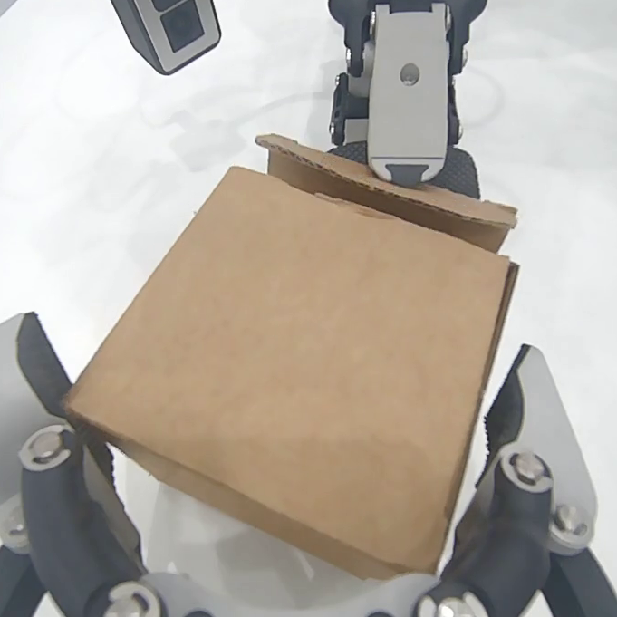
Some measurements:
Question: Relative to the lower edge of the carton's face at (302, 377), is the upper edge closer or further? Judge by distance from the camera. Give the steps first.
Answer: Normal (right, down, forward): x=0.08, y=-0.44, z=-0.89
Result: further

